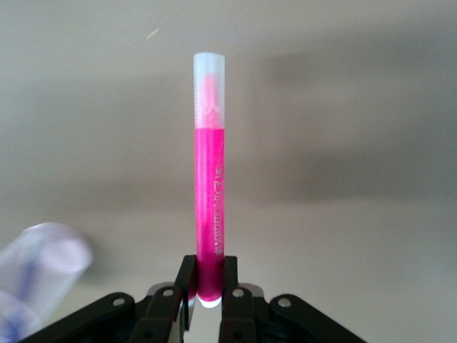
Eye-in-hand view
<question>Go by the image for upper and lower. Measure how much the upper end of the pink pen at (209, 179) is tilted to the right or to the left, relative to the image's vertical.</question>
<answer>0°</answer>
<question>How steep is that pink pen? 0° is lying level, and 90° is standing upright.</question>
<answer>20°</answer>
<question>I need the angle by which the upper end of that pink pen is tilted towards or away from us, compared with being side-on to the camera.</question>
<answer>11° towards</answer>
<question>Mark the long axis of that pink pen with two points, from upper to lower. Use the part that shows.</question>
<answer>(209, 53) and (210, 307)</answer>
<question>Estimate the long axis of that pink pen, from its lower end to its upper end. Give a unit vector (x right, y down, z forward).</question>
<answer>x=0.00, y=-0.99, z=-0.13</answer>
